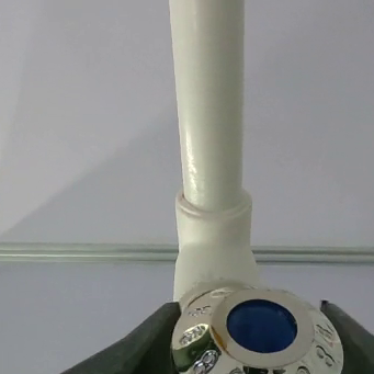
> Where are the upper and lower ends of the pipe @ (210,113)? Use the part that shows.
(204,0) and (216,211)
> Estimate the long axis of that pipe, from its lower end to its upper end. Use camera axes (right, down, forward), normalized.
[-0.08, -0.87, -0.48]
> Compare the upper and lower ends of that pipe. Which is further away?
The lower end
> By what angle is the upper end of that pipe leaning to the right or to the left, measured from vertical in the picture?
To the left by 3 degrees
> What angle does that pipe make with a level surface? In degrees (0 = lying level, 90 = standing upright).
1 degree
